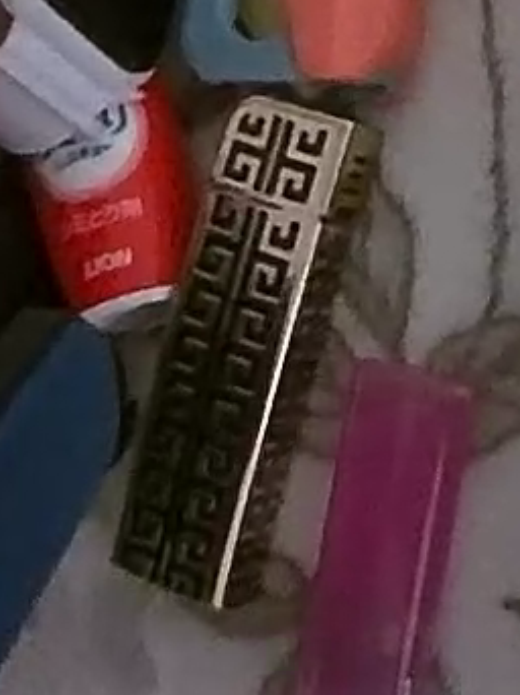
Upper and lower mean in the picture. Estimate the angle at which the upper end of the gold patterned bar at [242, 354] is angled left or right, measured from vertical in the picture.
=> right by 15°
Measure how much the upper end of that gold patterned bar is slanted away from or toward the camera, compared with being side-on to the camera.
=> toward by 12°
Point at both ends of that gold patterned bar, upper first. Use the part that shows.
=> [314, 106] and [178, 601]
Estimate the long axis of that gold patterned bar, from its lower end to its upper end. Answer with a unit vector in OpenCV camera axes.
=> x=0.28, y=-0.94, z=-0.19
